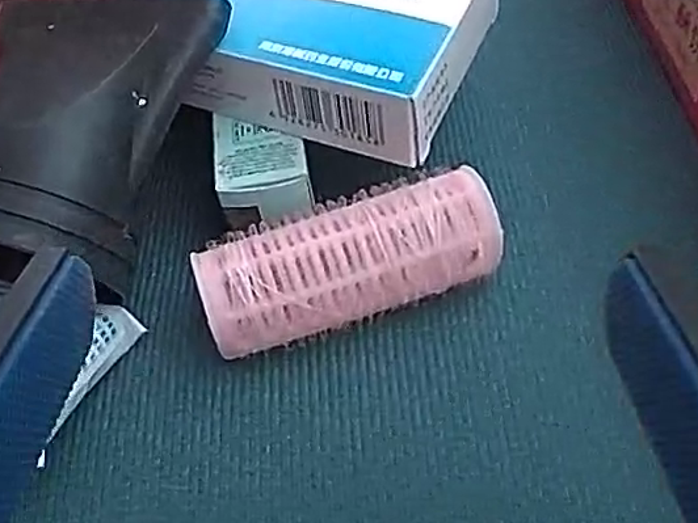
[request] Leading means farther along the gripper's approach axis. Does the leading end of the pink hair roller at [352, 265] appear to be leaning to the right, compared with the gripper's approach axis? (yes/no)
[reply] yes
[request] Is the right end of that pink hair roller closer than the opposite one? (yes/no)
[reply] no
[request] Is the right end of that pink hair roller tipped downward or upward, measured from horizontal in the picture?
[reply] up
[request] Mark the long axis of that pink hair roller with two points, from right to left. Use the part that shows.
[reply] [498, 213] and [204, 312]
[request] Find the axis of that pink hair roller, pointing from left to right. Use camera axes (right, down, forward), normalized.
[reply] x=0.94, y=-0.32, z=0.14
